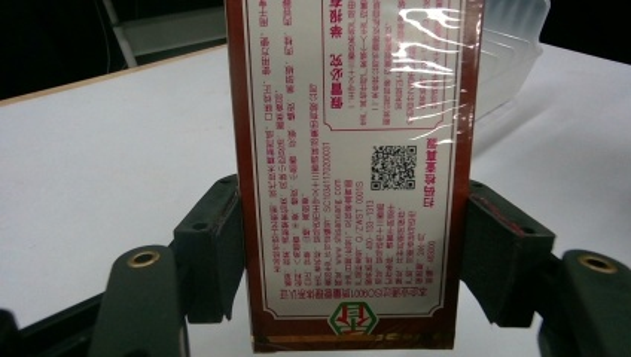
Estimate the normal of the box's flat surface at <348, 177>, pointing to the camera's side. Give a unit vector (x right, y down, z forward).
x=-0.01, y=0.18, z=-0.98
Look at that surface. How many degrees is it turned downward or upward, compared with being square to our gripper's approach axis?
8 degrees up
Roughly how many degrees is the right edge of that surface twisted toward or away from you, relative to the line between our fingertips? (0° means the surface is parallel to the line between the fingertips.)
1 degree toward
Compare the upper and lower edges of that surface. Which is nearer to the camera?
upper
